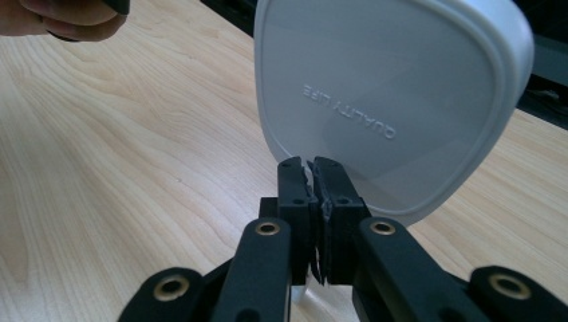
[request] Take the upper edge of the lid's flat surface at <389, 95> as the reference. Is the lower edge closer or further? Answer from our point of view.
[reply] Further
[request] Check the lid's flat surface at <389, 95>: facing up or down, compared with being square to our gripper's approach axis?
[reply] Down
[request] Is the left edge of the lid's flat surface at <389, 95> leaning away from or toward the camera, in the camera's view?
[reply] Away
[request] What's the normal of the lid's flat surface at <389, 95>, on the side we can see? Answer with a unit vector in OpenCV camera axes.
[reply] [-0.61, 0.50, -0.61]
